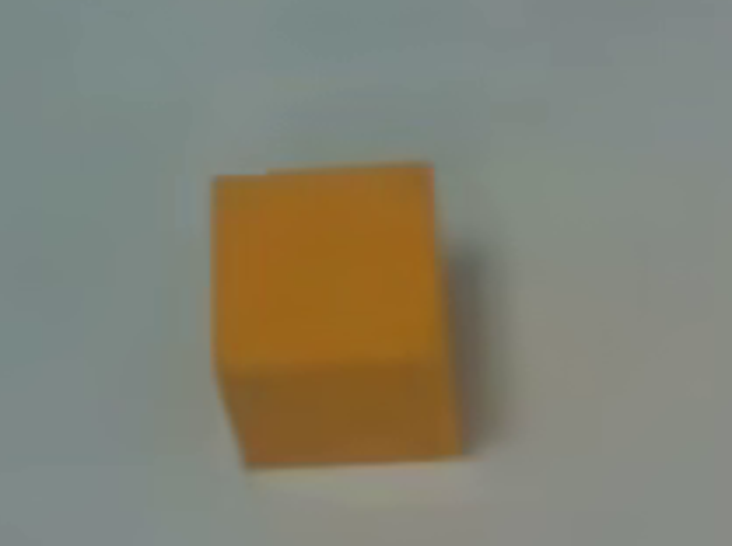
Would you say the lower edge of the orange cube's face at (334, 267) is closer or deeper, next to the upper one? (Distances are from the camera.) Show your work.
Normal (right, down, forward): x=-0.09, y=-0.51, z=-0.86
Result: closer
